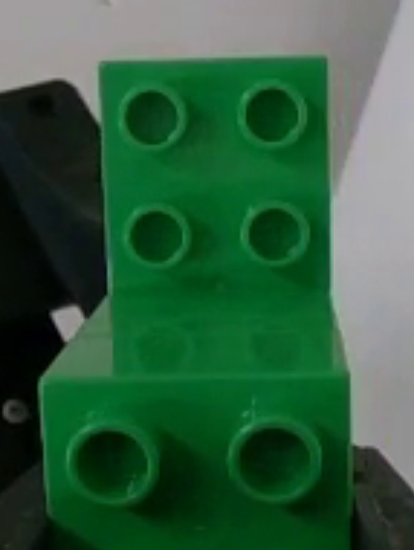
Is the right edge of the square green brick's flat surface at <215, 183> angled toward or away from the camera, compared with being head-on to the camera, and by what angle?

1° toward

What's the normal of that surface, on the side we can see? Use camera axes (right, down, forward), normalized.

[-0.02, 0.06, -1.00]

